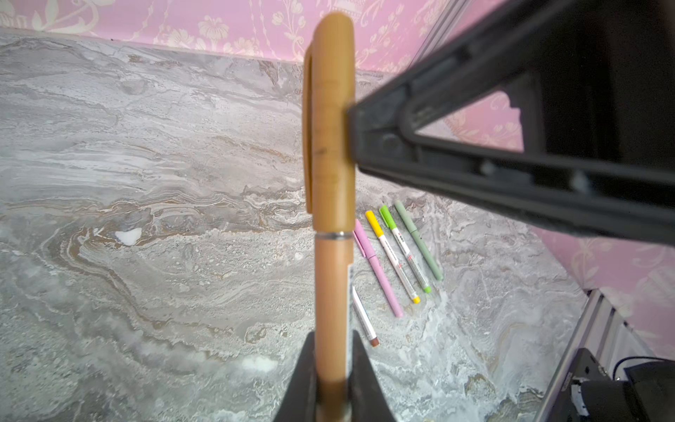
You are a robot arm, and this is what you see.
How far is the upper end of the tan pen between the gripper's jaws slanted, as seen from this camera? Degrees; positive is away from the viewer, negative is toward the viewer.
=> -3
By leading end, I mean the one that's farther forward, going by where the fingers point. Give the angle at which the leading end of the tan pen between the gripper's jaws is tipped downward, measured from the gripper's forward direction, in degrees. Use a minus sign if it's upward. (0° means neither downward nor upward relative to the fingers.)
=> -64
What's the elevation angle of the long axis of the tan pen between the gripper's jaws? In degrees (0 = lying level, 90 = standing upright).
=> 32°.
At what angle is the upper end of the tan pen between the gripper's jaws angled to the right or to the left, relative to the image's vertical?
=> To the left by 2°.
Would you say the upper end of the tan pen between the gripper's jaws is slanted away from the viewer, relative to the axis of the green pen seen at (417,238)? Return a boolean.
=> False
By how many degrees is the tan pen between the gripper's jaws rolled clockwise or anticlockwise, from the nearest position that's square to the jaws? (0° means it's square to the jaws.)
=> Anticlockwise by 2°.
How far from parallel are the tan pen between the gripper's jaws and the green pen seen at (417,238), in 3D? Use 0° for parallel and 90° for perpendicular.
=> 32°.
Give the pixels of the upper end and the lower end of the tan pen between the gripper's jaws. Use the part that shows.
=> (324,12) and (336,421)
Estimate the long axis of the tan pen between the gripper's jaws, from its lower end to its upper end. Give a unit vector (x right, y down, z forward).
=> [-0.03, -1.00, -0.02]
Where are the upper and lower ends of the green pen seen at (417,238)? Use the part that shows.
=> (395,200) and (442,280)
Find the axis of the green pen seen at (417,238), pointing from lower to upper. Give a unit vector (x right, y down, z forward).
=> [-0.43, -0.84, 0.33]
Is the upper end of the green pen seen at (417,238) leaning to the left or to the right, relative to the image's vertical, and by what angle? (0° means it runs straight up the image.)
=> To the left by 30°.
